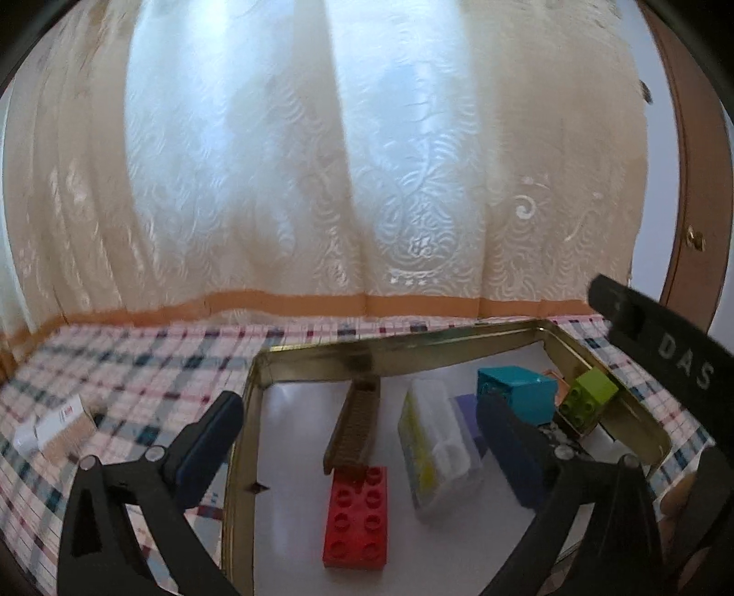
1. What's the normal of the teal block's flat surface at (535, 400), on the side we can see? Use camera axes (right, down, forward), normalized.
(0.05, -0.06, -1.00)
